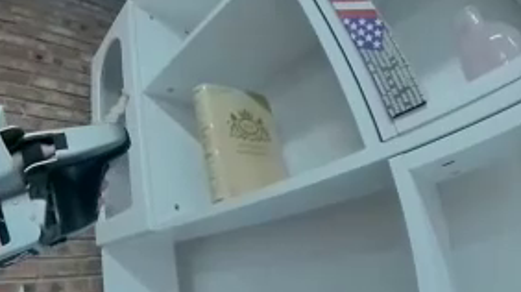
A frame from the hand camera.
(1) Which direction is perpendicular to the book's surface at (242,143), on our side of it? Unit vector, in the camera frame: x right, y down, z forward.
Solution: [0.67, -0.37, -0.65]
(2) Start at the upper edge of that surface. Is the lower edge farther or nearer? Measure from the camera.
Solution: nearer
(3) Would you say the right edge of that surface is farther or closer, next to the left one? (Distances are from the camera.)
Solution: farther
